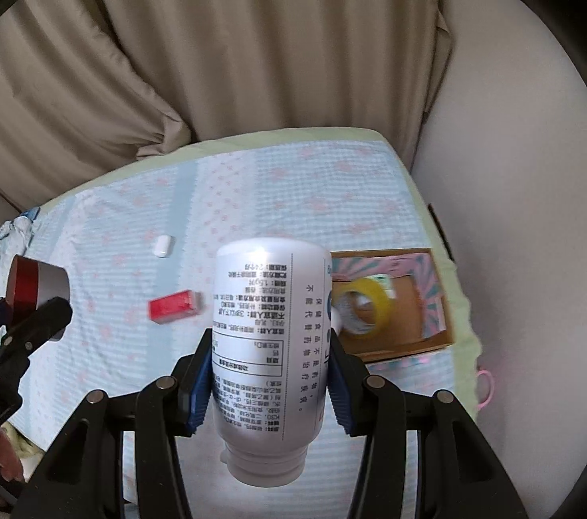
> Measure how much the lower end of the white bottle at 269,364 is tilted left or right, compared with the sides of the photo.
Left by 3°.
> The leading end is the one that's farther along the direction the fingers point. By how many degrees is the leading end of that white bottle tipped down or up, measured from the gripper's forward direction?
Up by 72°.
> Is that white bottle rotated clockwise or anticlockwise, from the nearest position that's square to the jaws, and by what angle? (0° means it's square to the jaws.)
Clockwise by 2°.
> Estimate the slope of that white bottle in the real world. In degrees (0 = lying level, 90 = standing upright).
22°.
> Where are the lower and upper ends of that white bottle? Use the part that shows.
263,487 and 275,237
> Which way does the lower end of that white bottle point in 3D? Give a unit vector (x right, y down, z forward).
[-0.03, 0.99, -0.11]
